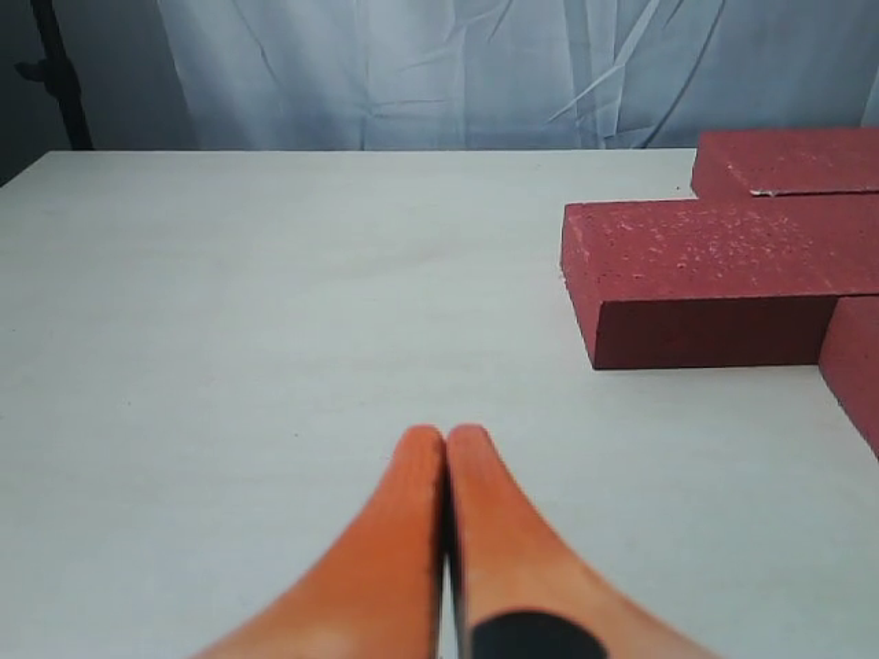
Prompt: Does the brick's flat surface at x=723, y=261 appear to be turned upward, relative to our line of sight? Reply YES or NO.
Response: YES

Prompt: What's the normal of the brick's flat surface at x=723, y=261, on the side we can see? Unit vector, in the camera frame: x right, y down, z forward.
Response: (-0.02, -0.80, -0.60)

